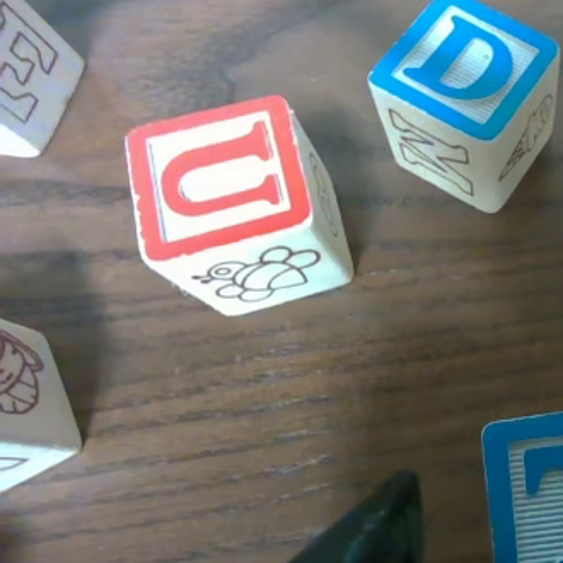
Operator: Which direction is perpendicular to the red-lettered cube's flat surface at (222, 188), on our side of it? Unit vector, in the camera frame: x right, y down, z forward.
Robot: [-0.36, -0.35, -0.87]
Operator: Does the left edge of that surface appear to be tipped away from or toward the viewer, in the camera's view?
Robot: away
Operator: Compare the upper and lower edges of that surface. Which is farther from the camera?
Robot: upper
